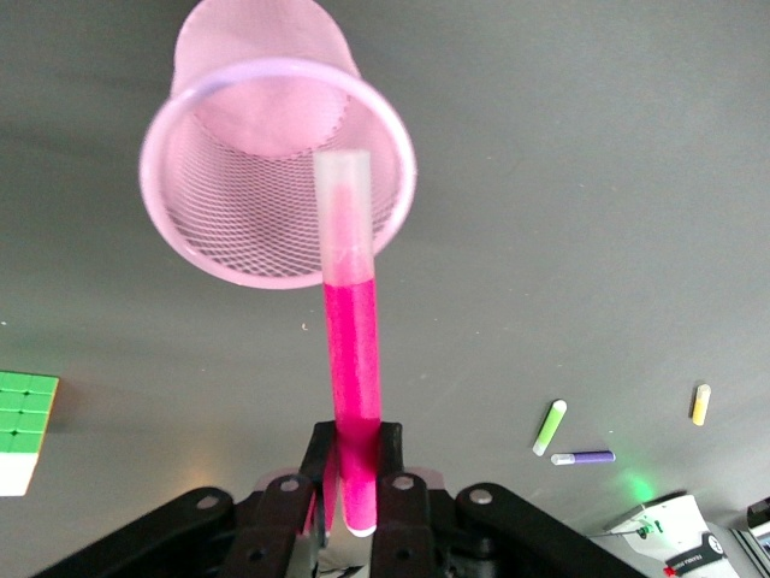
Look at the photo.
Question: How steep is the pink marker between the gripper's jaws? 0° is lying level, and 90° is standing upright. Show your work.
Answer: Ends: lower (362, 535); upper (342, 151)
Axis, upper to lower (right, down, forward): [0.02, 0.94, 0.33]
Up: [0.23, 0.70, -0.67]
Result: 26 degrees.

